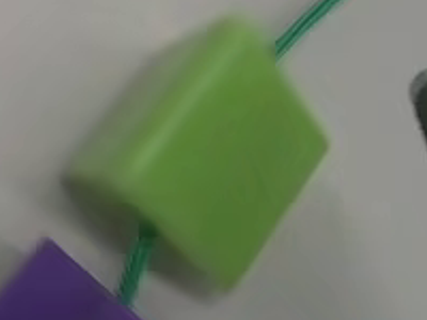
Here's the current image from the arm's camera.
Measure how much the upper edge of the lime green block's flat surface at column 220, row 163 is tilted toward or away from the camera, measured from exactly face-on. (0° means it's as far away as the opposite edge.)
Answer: Toward the camera by 11 degrees.
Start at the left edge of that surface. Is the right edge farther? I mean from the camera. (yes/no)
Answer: Yes.
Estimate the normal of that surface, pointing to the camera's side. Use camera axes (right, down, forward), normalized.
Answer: [0.52, 0.15, -0.84]
